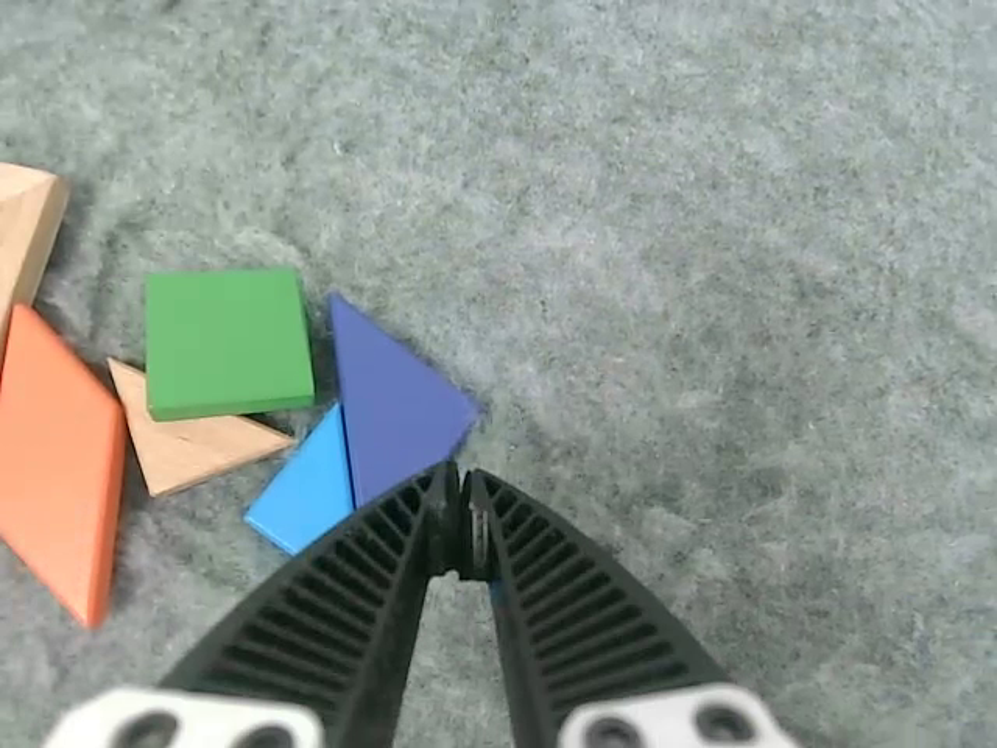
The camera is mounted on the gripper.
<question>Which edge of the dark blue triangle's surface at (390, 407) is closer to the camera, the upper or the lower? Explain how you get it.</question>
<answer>Normal (right, down, forward): x=0.18, y=-0.26, z=-0.95
Result: lower</answer>
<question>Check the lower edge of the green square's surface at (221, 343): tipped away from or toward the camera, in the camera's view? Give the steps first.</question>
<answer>Normal (right, down, forward): x=0.20, y=-0.36, z=-0.91
Result: toward</answer>
